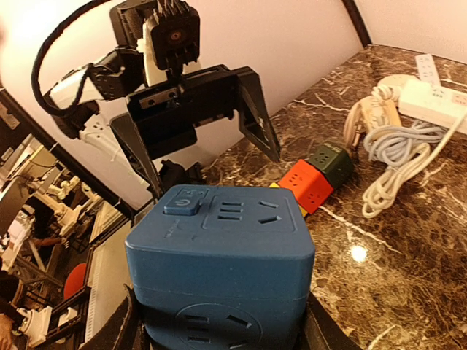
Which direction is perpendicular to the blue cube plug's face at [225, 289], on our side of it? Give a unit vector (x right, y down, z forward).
x=-0.05, y=0.22, z=-0.97
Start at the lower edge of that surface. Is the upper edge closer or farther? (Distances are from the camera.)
closer
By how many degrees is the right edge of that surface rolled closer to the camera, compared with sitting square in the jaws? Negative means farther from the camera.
4
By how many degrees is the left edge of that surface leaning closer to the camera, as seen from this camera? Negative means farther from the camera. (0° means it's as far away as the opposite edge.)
-6
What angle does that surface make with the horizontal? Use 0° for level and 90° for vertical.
65 degrees
